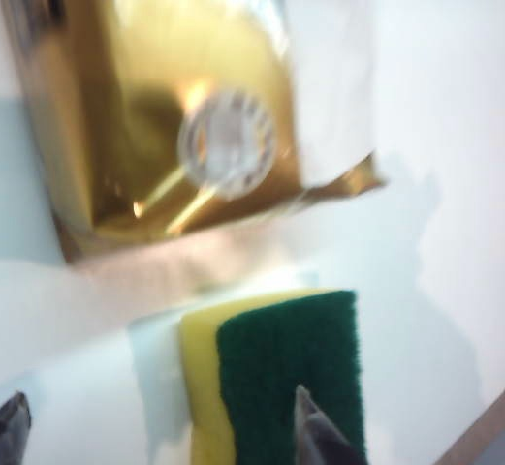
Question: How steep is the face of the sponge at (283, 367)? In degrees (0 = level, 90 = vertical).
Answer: 2 degrees

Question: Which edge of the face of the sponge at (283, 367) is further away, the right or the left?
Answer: the right edge

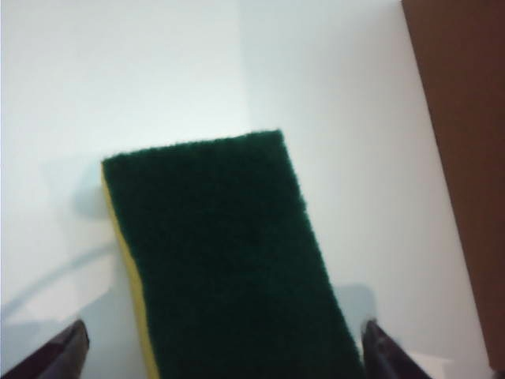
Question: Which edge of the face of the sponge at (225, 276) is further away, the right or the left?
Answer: the right edge

